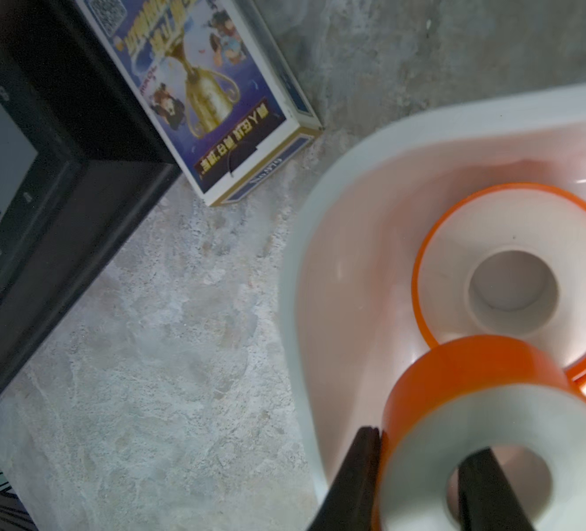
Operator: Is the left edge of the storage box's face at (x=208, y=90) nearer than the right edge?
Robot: No
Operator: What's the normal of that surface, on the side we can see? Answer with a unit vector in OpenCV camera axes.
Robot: x=-0.56, y=0.26, z=-0.79
